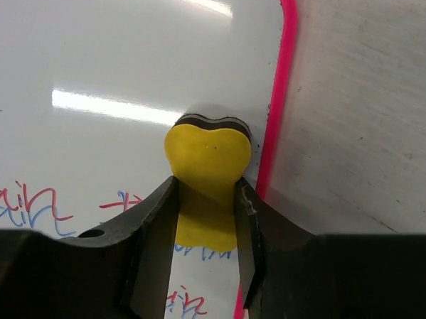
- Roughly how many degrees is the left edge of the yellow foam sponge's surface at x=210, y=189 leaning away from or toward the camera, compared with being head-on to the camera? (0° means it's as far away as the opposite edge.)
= 5° away
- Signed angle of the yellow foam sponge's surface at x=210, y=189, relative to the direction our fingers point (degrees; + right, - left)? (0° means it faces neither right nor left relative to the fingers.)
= -2
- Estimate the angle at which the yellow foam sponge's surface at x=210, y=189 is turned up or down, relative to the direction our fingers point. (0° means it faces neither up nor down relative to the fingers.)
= 23° up
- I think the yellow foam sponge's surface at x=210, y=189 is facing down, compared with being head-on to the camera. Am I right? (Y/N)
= Y
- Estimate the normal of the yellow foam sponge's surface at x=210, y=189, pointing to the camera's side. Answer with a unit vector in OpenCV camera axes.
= (-0.06, 0.49, -0.87)
